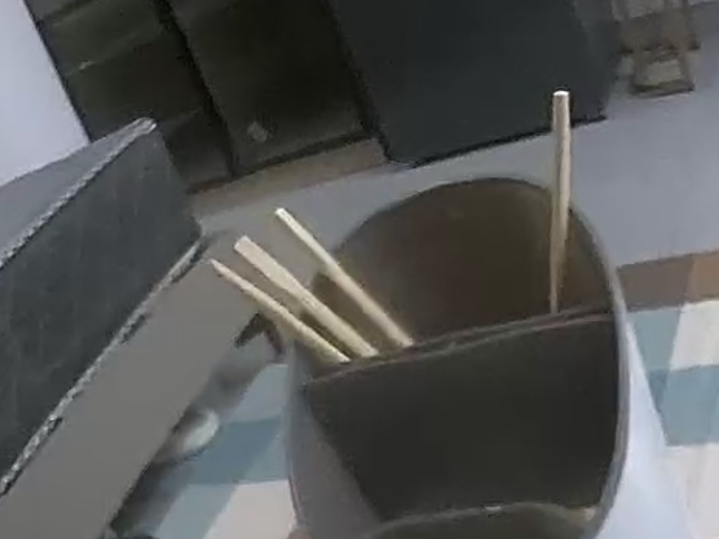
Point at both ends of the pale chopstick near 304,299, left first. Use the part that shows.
237,239 and 372,359
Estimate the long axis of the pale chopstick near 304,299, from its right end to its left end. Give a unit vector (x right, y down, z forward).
x=-0.75, y=-0.67, z=-0.02
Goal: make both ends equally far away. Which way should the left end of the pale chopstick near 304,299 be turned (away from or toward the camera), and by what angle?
0°.
